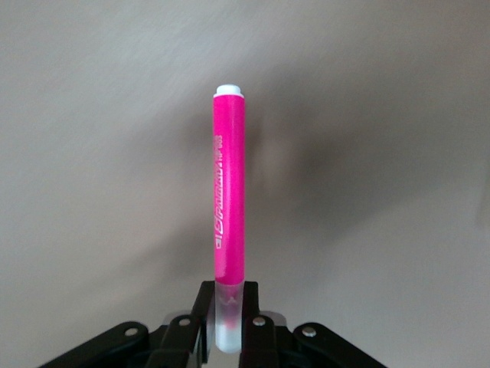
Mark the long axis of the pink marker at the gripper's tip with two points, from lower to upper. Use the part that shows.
(228, 352) and (230, 84)
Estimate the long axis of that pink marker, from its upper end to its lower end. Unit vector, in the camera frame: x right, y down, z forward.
(-0.01, 0.99, 0.11)
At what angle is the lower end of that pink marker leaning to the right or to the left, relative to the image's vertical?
0°
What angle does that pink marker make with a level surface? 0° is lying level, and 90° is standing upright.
12°
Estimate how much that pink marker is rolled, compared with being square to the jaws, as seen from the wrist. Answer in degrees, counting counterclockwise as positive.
-2
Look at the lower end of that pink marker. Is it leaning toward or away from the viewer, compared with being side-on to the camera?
away
